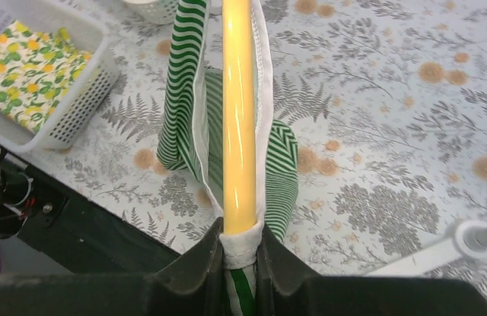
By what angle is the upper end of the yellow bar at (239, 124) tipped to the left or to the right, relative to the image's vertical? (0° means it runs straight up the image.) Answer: 1 degree to the left
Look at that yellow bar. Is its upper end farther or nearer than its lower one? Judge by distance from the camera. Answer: Farther
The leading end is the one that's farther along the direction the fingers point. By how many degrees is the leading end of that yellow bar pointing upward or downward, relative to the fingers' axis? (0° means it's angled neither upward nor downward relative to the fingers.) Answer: 34 degrees upward
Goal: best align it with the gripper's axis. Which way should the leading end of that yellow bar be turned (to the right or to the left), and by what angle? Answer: Turn it 2 degrees to the right
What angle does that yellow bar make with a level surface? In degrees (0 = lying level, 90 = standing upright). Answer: 7 degrees
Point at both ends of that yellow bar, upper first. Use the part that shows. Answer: (237, 0) and (241, 233)
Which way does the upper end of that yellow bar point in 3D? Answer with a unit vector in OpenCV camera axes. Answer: [-0.02, -0.98, 0.20]
